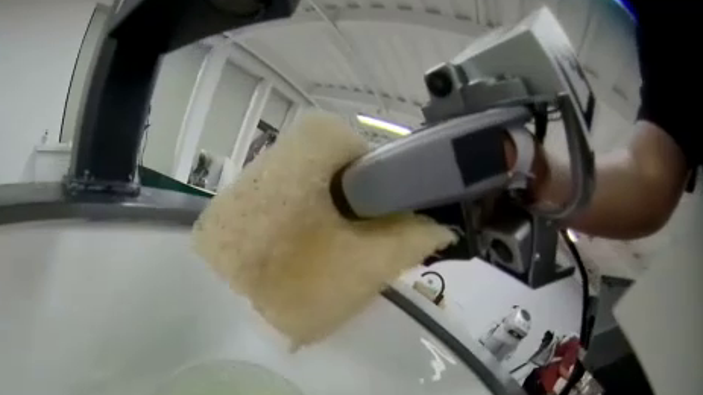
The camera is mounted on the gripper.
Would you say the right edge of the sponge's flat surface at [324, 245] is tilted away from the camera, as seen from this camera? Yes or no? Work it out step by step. Normal (right, down, forward): (0.37, -0.26, -0.89)
Result: Yes
